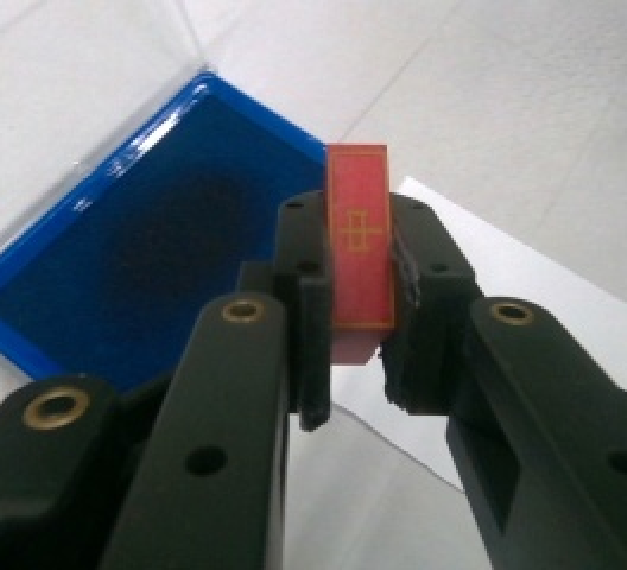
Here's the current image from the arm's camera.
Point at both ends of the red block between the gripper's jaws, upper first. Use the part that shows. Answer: x=356, y=144 and x=365, y=362
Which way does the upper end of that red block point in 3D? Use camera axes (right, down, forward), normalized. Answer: (-0.01, -0.96, 0.28)
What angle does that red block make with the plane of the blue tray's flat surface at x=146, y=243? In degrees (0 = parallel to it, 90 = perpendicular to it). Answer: 7°
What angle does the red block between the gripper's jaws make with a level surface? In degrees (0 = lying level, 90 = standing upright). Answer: 7°
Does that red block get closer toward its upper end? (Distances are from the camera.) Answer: nope
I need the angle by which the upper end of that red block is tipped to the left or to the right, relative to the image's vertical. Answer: 2° left
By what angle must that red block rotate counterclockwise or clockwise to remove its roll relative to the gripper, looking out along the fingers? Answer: turn it 1° CW
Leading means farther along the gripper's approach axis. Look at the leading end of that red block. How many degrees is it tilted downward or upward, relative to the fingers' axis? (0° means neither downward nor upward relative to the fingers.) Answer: 56° up
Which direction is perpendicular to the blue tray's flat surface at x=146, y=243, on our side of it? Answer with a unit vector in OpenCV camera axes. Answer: (0.10, -0.39, -0.91)
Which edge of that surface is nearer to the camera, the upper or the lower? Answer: lower
